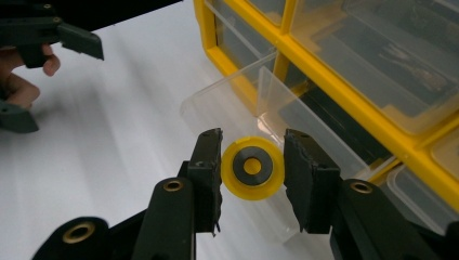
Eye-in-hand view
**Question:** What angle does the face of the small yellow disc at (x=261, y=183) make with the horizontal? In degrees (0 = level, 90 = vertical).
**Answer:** 19°

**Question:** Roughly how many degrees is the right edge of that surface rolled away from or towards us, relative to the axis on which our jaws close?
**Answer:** Towards by 1°

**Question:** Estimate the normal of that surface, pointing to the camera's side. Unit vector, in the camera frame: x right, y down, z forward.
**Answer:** [-0.01, -0.20, -0.98]

